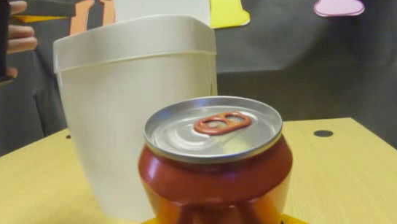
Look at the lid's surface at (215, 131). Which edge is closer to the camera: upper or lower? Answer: the lower edge
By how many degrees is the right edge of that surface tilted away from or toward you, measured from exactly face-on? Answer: 7 deg toward me
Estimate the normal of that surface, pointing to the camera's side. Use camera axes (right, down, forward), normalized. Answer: (-0.11, -0.87, -0.48)
